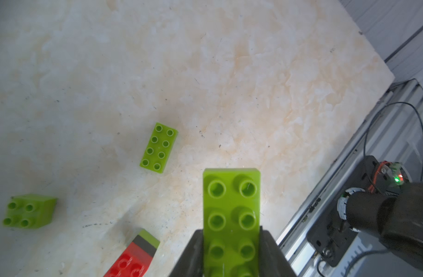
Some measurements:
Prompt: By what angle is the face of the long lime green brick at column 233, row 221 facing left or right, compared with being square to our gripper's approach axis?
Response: left by 1 degree

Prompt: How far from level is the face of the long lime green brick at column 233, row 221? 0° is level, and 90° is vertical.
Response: 14 degrees

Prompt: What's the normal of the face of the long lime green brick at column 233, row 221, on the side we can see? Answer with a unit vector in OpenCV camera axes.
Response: x=-0.12, y=-0.04, z=-0.99

